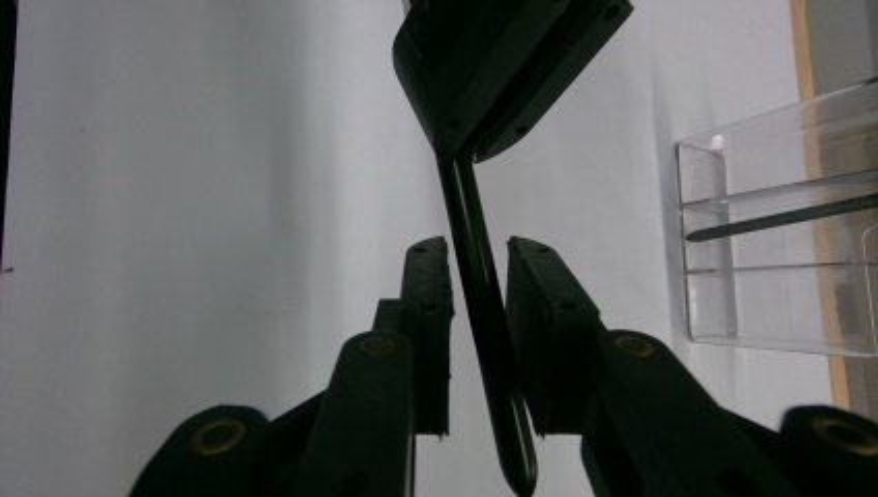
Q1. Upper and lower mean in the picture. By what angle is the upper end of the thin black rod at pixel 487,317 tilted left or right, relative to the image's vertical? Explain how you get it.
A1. Ends: upper 452,159; lower 526,495
Result: 12° left.

